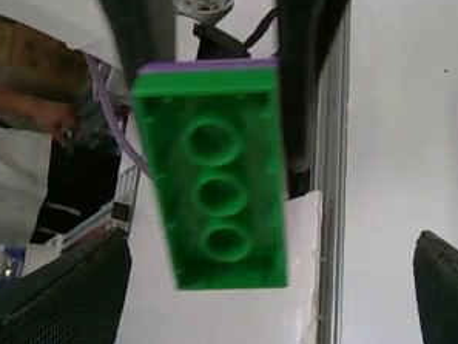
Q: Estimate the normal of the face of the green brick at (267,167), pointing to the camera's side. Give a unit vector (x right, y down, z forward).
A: x=-0.07, y=0.55, z=-0.83
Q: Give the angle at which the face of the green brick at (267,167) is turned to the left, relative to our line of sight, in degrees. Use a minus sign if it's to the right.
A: 1
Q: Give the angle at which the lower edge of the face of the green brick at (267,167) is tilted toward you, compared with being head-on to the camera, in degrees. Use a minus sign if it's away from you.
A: -33
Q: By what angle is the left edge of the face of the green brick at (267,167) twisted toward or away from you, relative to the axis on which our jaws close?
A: toward by 2 deg
